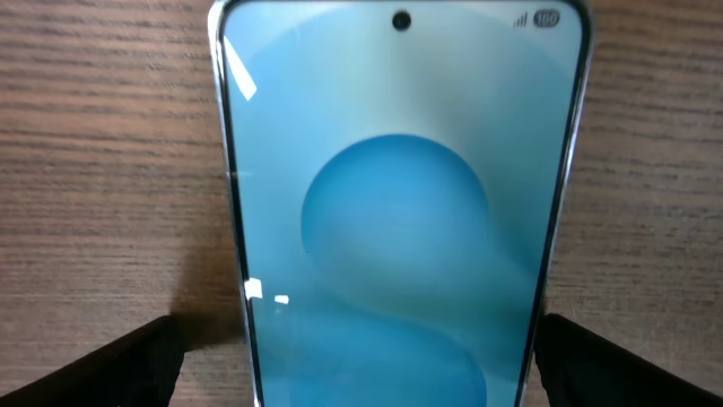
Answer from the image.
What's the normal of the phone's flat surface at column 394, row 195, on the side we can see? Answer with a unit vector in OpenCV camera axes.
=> (0.02, 0.30, -0.96)
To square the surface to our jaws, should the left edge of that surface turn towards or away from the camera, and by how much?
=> Turn it 2° away from the camera
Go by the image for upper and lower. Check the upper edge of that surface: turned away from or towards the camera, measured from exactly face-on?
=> Towards
